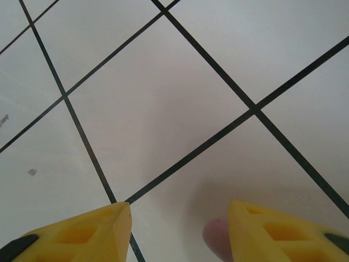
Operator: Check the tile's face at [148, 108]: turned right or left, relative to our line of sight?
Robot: left
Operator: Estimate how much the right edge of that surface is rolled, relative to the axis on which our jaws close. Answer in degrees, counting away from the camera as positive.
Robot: -18
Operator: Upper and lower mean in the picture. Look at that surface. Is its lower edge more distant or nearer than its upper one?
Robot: nearer
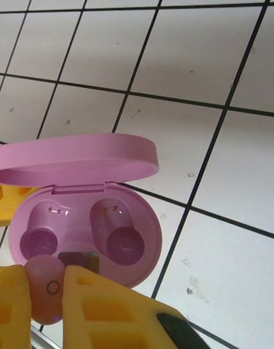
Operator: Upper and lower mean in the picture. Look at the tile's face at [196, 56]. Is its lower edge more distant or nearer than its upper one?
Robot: nearer
